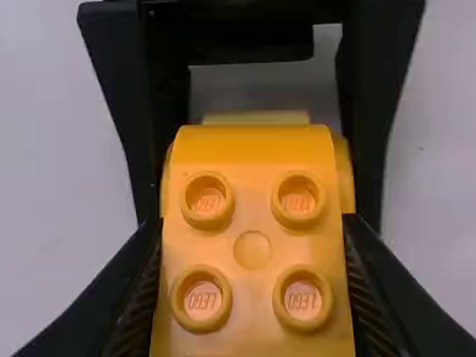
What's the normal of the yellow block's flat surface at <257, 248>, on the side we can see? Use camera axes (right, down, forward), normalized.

x=-0.05, y=-0.30, z=-0.95

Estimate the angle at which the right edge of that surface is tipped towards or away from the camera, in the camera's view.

1° towards

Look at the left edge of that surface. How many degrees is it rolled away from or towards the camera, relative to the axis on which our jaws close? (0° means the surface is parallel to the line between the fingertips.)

0°

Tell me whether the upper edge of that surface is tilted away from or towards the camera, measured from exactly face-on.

away

